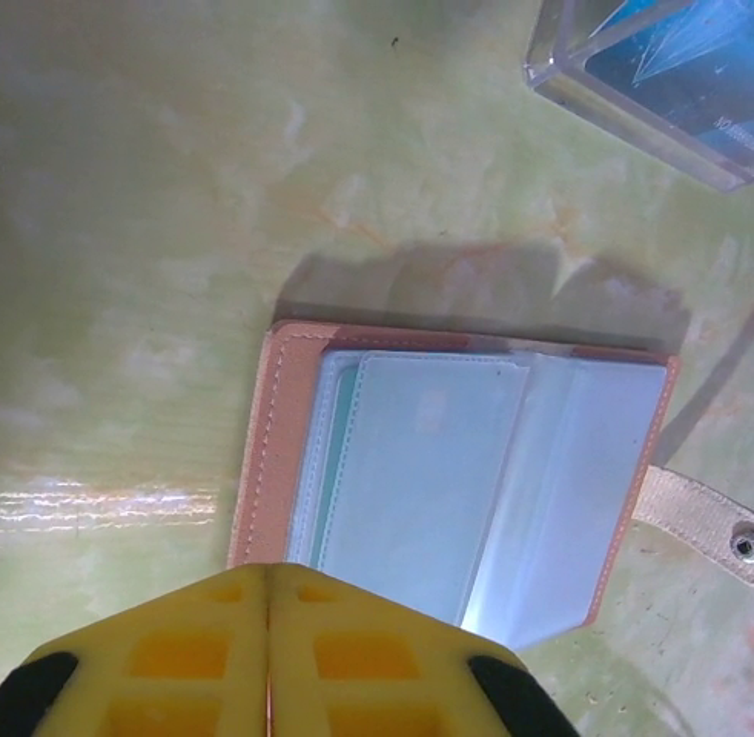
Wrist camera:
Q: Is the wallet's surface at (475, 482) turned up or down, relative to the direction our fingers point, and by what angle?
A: 11° up
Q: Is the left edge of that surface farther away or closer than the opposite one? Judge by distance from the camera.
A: Closer
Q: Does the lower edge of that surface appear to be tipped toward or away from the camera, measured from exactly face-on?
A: Away
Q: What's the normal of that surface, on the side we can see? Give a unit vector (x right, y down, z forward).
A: [0.61, 0.28, -0.74]
